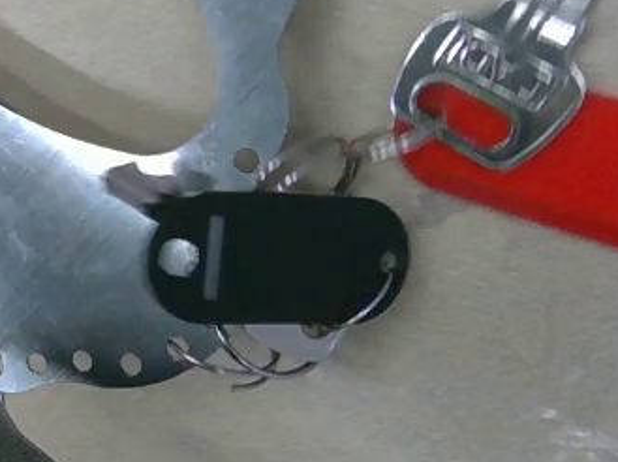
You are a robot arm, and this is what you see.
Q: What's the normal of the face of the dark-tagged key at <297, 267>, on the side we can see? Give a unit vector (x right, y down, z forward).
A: [0.17, 0.19, -0.97]
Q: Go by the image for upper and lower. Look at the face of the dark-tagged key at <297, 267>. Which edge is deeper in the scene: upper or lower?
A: lower
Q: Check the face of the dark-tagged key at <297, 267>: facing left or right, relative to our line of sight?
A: right
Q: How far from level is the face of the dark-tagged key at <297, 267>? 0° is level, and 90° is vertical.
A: 21°
